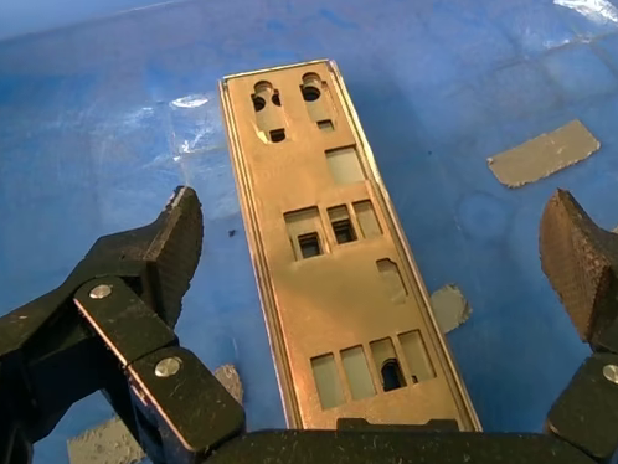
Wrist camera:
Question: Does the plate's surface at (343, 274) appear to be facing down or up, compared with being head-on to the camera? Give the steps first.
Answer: Normal (right, down, forward): x=-0.02, y=-0.48, z=-0.88
Result: up

